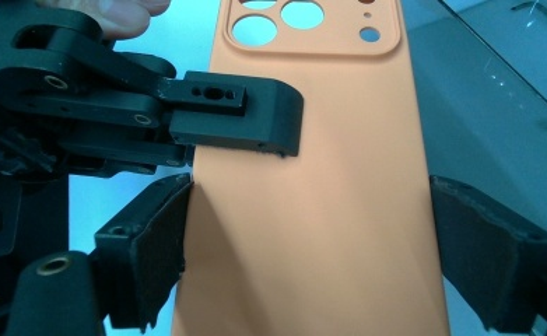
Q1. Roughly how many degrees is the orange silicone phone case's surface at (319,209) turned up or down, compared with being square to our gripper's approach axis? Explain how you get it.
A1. Normal (right, down, forward): [-0.04, -0.25, -0.97]
Fingers: [0.01, -0.31, 0.95]
Result: Up by 33°.

